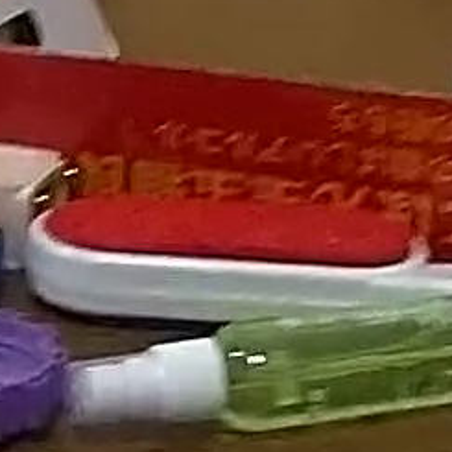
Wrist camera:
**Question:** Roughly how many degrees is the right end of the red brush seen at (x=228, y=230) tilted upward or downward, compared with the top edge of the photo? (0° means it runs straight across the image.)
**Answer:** 3 degrees downward.

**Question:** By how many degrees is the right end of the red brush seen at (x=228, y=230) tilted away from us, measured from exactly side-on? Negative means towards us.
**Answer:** 1

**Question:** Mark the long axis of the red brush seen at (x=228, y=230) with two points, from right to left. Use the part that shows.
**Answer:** (x=414, y=240) and (x=43, y=219)

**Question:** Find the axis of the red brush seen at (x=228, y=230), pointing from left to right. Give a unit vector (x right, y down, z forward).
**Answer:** [1.00, 0.06, 0.01]

